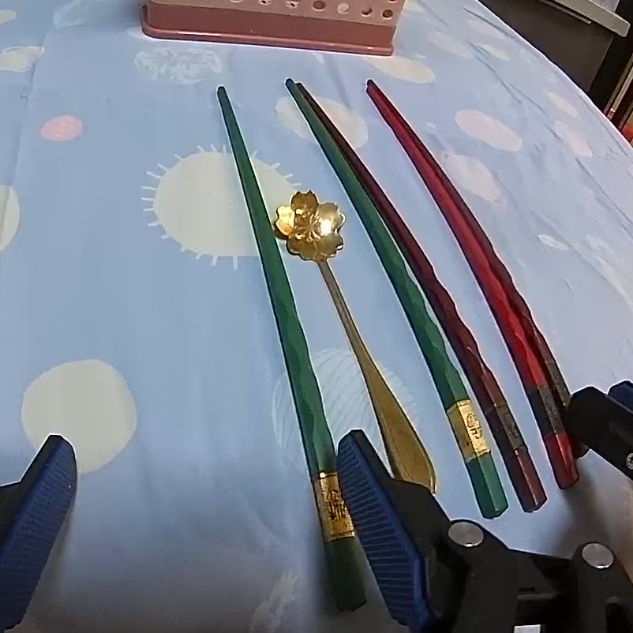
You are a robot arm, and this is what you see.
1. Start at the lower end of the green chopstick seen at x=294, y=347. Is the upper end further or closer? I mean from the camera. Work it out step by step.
Ends: upper x=219, y=87; lower x=352, y=609
Axis, lower to upper (right, down, forward): (-0.25, -0.83, 0.51)
Result: Further.
